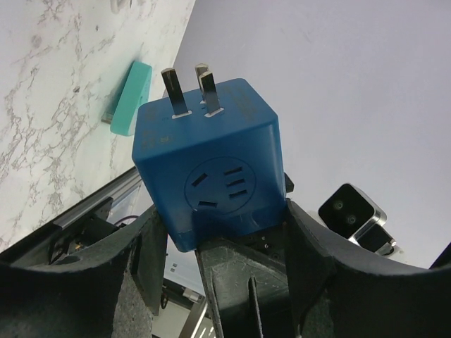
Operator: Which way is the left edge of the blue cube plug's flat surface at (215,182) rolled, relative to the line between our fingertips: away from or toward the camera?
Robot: toward
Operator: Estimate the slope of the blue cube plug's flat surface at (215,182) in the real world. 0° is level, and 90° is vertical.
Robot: 67°
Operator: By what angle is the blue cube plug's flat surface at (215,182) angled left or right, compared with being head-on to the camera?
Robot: right by 12°
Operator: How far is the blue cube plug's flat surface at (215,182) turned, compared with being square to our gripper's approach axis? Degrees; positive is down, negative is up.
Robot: -18
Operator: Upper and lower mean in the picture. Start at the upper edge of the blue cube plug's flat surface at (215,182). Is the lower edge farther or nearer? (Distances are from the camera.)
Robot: farther
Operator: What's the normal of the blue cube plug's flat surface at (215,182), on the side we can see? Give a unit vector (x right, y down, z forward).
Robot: [0.20, 0.52, -0.83]
